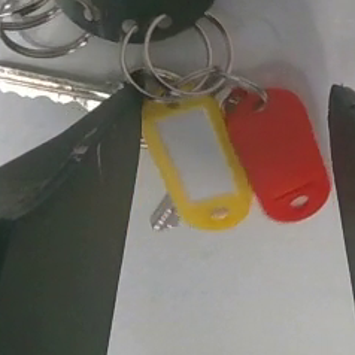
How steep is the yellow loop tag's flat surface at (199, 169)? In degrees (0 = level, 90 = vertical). 4°
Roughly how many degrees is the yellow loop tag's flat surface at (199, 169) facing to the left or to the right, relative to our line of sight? to the right by 3°
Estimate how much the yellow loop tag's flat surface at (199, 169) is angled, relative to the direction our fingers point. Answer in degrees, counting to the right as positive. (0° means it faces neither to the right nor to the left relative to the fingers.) 7
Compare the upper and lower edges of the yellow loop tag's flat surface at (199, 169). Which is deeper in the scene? the lower edge
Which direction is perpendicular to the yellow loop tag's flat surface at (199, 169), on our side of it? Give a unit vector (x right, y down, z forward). (0.01, 0.54, -0.84)
